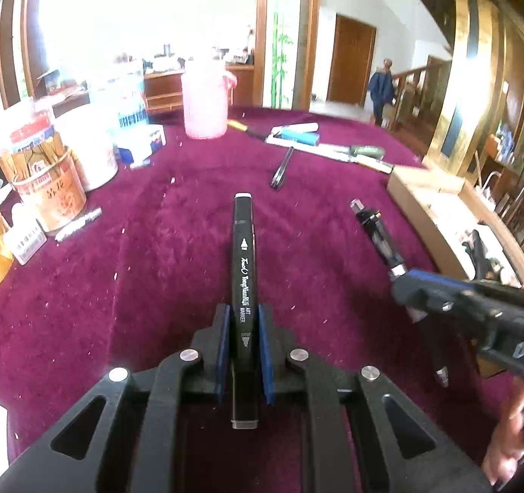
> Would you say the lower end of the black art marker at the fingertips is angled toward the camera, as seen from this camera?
Yes
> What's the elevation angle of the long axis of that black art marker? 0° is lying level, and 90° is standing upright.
8 deg
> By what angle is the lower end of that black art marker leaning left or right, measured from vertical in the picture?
1 deg right
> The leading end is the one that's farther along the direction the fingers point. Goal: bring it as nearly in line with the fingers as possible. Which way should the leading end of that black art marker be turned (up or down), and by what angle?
Turn it 42 deg down
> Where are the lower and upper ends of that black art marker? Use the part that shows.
(x=246, y=429) and (x=242, y=192)
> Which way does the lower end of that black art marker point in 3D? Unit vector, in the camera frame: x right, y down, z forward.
x=0.06, y=0.84, z=-0.54
